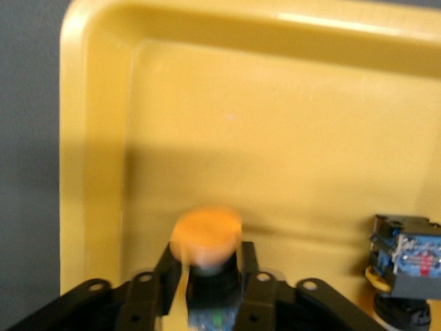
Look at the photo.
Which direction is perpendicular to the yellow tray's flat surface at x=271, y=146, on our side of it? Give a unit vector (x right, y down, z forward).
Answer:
[-0.05, 0.19, -0.98]
